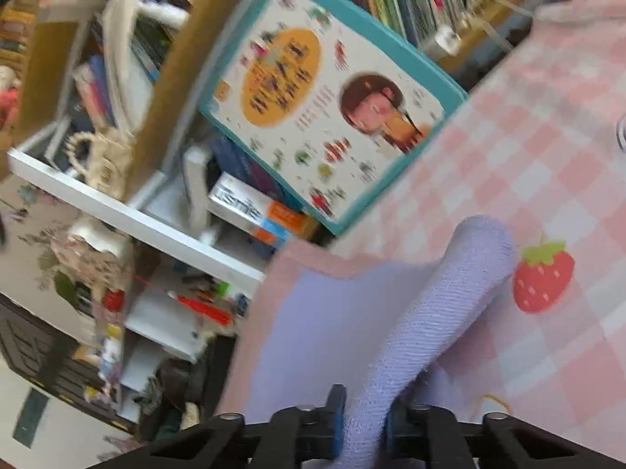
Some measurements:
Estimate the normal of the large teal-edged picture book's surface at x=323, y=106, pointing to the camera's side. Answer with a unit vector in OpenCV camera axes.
(-0.46, 0.41, -0.79)
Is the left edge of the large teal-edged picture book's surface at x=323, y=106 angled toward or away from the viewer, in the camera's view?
away from the viewer
